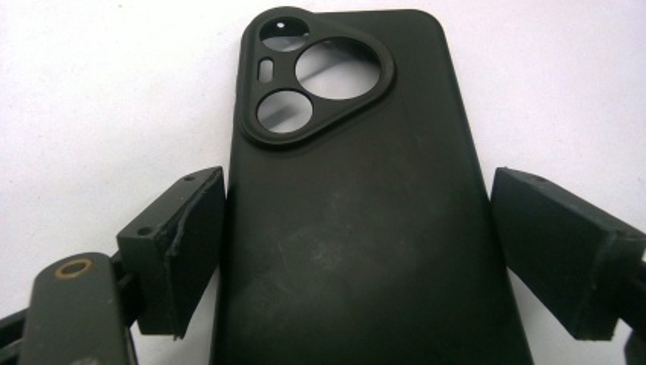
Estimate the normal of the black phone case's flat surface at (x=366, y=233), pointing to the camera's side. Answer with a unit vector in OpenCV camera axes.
[-0.04, -0.38, -0.93]
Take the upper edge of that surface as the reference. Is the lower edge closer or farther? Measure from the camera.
Closer
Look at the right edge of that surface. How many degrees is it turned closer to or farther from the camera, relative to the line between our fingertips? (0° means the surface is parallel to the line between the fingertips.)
2° closer to the camera
